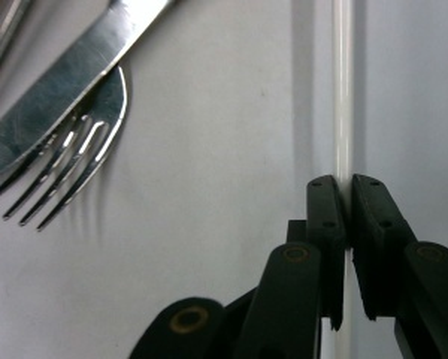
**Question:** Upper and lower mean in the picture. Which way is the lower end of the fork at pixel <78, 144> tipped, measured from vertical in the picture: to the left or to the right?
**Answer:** Left

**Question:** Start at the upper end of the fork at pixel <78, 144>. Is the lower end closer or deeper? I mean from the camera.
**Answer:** Deeper

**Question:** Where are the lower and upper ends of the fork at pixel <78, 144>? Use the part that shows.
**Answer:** <20, 225> and <129, 72>

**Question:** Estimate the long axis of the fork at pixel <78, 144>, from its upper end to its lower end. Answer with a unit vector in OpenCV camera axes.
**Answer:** (-0.58, 0.78, 0.24)

